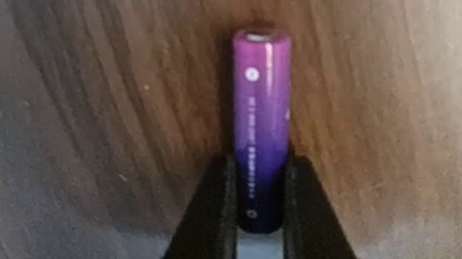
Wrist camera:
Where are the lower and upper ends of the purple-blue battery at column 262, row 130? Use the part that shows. column 258, row 232 and column 265, row 29
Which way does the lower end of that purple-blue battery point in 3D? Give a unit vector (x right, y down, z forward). (-0.01, 0.91, 0.42)
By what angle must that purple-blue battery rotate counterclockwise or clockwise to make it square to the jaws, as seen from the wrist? Turn it 1° CCW.
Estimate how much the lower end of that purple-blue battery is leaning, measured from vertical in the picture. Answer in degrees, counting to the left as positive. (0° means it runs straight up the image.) 2
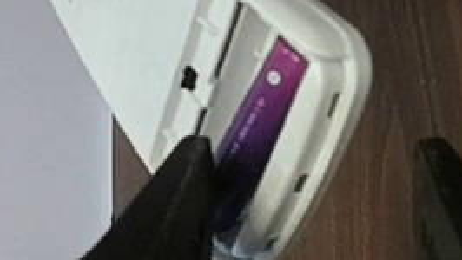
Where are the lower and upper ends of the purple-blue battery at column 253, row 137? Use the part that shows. column 214, row 232 and column 291, row 42
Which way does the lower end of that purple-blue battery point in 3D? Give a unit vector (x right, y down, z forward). (-0.30, 0.79, 0.54)
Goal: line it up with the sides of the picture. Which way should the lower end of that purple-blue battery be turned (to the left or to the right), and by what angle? Turn it 22° right.
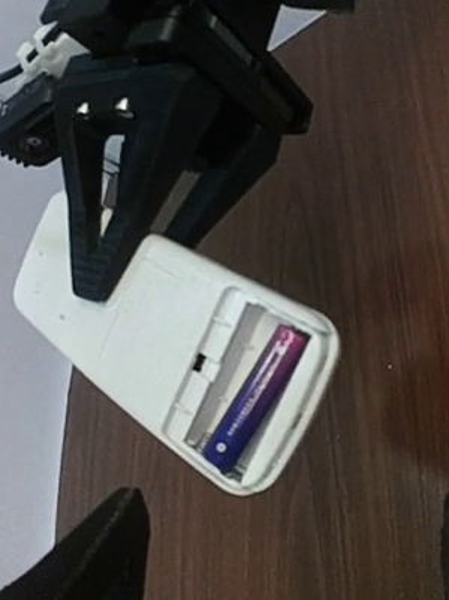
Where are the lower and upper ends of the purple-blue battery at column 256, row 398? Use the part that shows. column 213, row 466 and column 298, row 329
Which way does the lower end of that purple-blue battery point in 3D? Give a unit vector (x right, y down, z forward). (-0.51, 0.85, 0.14)
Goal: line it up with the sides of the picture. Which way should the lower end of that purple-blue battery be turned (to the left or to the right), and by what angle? Turn it 32° right.
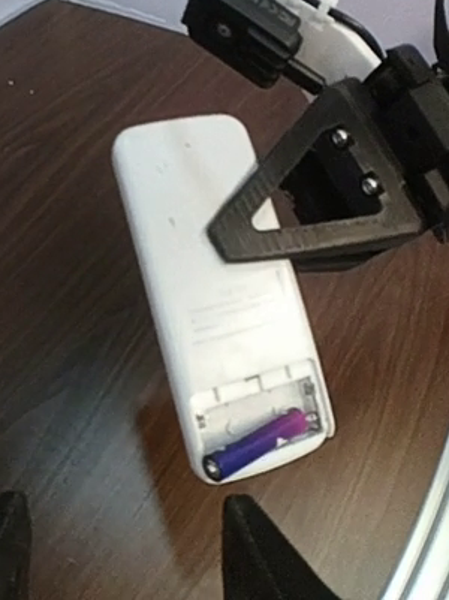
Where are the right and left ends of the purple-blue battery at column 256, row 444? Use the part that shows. column 305, row 415 and column 205, row 473
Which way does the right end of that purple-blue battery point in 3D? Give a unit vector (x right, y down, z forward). (0.83, -0.39, 0.39)
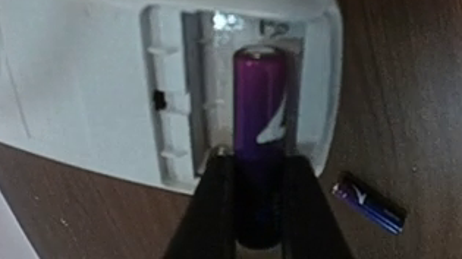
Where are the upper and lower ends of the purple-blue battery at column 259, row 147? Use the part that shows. column 262, row 46 and column 255, row 248
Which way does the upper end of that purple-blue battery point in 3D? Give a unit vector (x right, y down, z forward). (0.01, -0.85, -0.52)
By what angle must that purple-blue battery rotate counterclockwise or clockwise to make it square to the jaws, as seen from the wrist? Turn it 1° CCW.
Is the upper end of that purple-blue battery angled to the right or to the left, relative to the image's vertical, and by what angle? 2° right.
